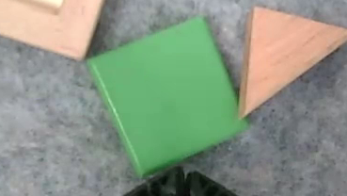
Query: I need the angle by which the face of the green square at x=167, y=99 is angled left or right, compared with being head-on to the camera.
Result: right by 6 degrees
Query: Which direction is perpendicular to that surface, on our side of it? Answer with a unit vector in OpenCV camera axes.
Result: (0.12, -0.02, -0.99)
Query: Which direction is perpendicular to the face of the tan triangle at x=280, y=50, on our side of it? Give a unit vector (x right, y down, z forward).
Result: (0.11, -0.04, -0.99)
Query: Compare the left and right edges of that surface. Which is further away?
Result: right
